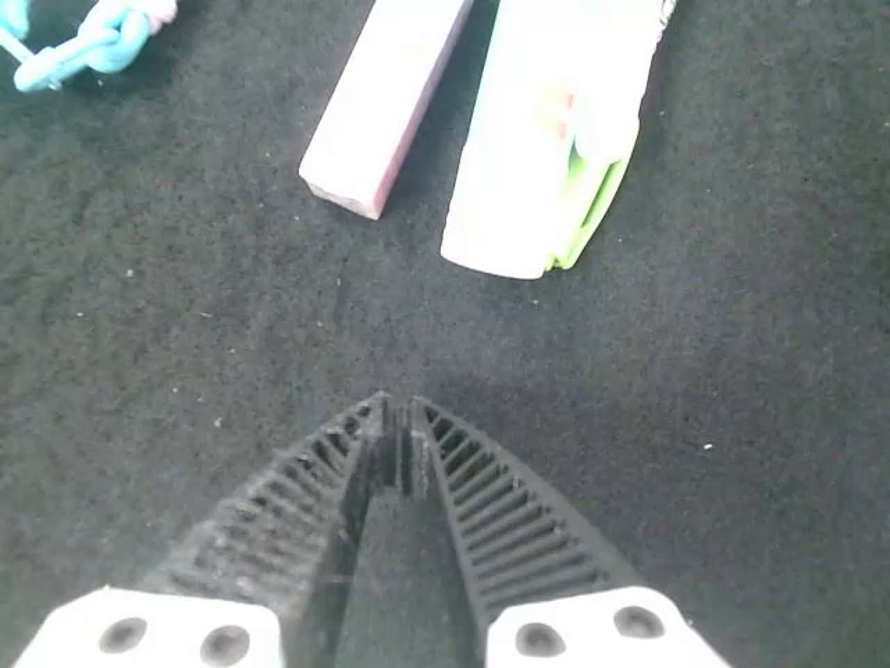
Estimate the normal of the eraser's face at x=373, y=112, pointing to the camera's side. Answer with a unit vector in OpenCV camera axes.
(-0.04, -0.04, -1.00)
